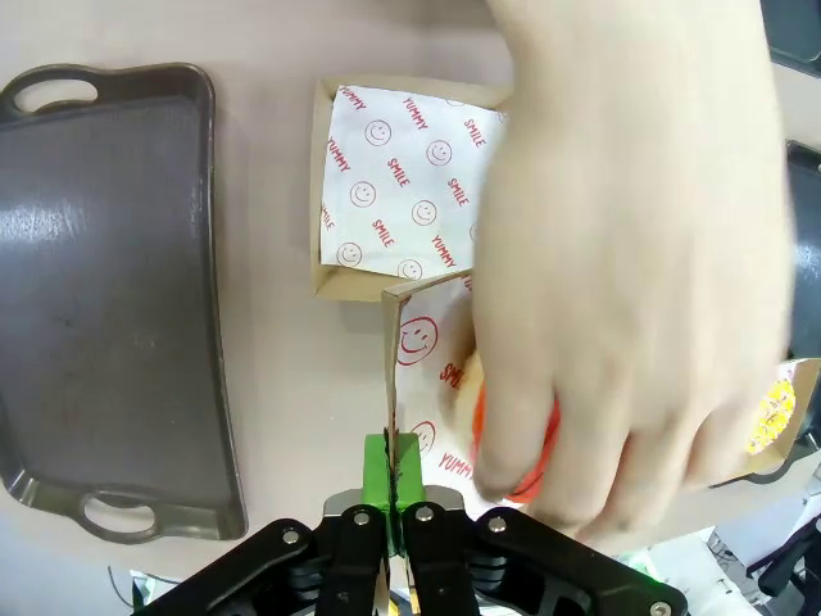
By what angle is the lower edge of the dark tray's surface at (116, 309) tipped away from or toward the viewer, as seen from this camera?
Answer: Away by 20 deg
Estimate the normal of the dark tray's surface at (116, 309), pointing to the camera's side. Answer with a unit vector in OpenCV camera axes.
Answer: x=0.12, y=0.30, z=-0.95
